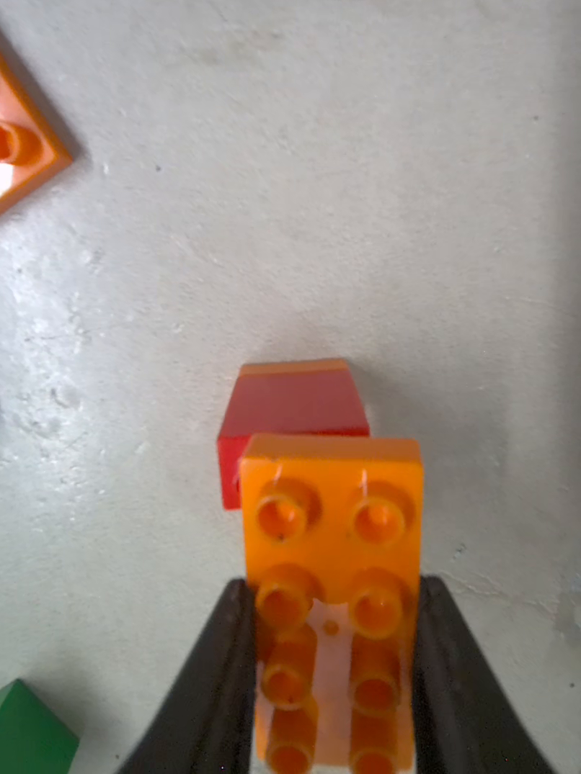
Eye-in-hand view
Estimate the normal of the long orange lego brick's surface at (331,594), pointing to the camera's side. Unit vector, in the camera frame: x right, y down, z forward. x=-0.11, y=0.22, z=-0.97
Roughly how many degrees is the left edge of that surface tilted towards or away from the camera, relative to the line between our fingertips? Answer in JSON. {"direction": "away", "degrees": 1}
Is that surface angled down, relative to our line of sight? Yes.
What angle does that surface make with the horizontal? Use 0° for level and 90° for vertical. 9 degrees.
